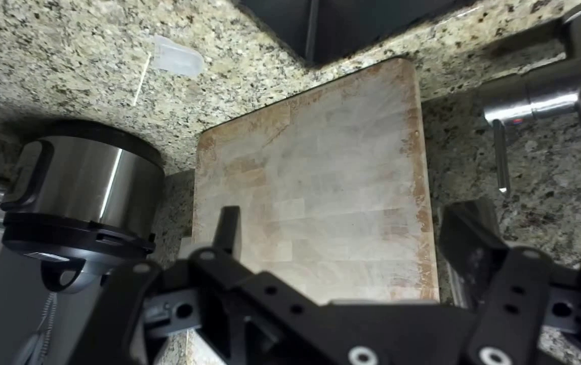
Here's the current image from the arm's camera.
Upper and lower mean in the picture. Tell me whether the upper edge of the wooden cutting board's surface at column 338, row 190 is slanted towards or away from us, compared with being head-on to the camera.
Away
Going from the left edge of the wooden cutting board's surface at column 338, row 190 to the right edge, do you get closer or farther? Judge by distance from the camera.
Closer
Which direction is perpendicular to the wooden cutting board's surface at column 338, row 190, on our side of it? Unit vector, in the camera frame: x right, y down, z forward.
x=-0.64, y=-0.17, z=-0.75
